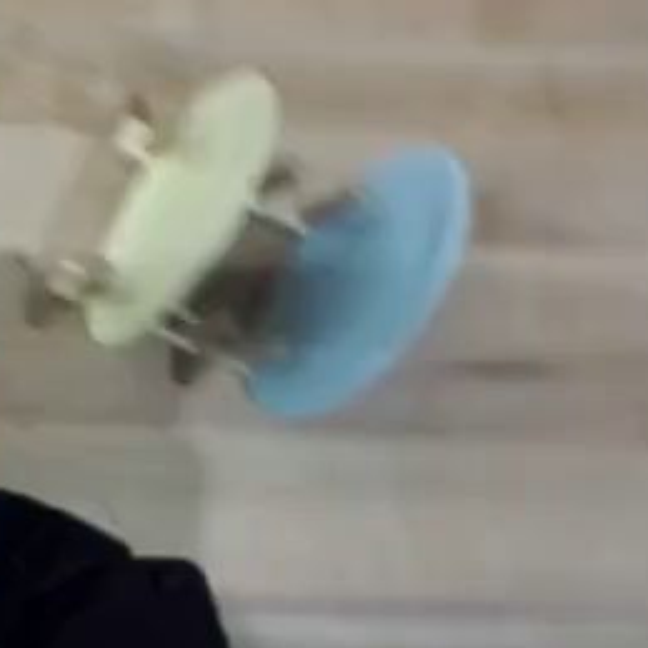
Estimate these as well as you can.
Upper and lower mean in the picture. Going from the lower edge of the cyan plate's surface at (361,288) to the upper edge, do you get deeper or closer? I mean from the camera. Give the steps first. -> Normal (right, down, forward): (-0.77, -0.45, -0.45)
Result: deeper
